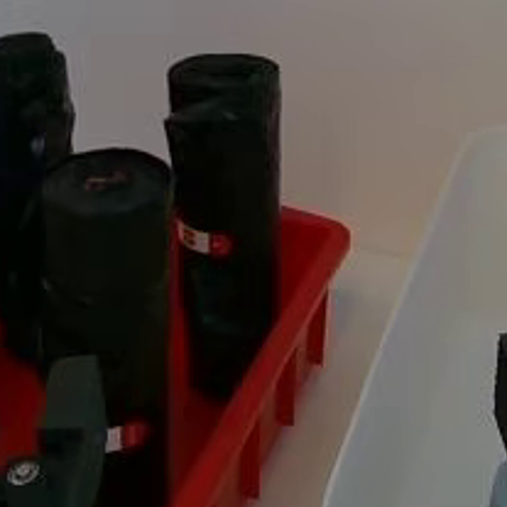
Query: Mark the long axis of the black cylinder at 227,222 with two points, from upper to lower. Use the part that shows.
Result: 225,55 and 230,397
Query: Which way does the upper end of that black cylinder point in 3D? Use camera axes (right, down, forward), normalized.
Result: [0.00, -0.84, -0.54]
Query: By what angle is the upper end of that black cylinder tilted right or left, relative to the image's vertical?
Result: 1 degree left
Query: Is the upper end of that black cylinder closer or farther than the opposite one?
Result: Closer
